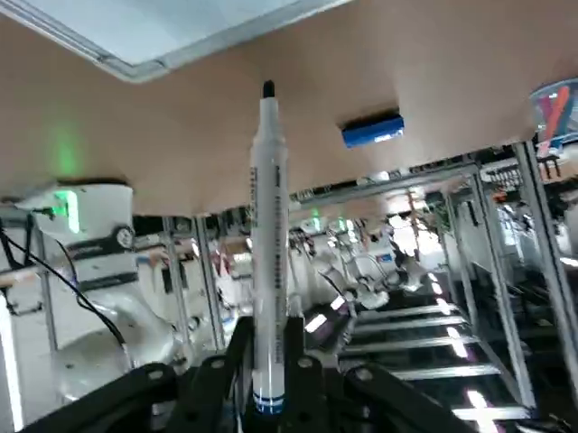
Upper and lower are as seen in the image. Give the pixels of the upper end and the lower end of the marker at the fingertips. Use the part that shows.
(268, 81) and (269, 413)
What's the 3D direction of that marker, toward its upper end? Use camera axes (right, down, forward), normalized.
x=0.00, y=-1.00, z=-0.06
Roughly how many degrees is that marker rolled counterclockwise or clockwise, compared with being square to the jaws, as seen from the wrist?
0°
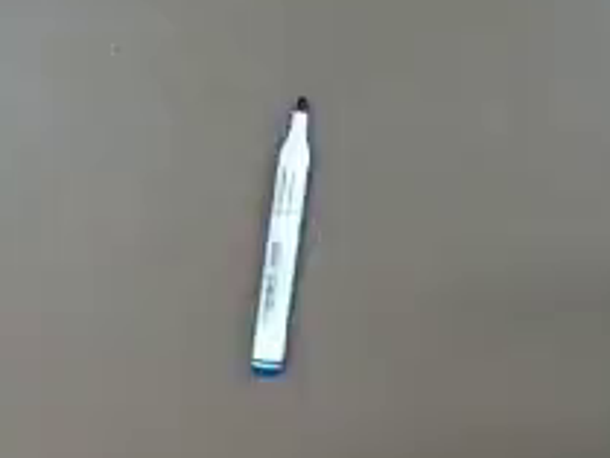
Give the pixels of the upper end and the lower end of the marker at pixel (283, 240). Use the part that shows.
(302, 100) and (265, 375)
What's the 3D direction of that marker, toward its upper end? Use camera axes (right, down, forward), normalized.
x=0.13, y=-0.99, z=0.02
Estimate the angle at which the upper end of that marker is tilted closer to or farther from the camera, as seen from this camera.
farther from the camera by 1°
